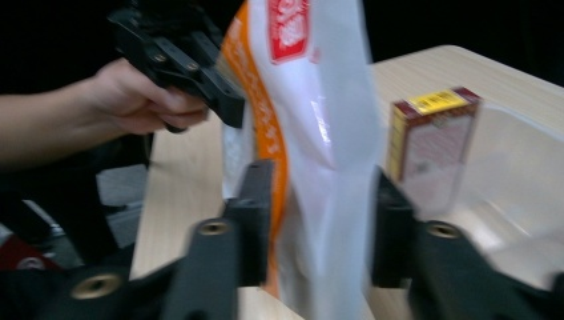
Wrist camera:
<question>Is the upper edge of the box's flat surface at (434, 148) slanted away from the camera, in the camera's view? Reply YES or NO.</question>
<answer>NO</answer>
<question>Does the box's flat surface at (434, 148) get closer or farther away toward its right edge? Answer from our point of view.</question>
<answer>Farther away</answer>
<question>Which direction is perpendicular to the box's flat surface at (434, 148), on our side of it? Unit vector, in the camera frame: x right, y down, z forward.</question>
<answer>x=0.16, y=0.57, z=-0.80</answer>
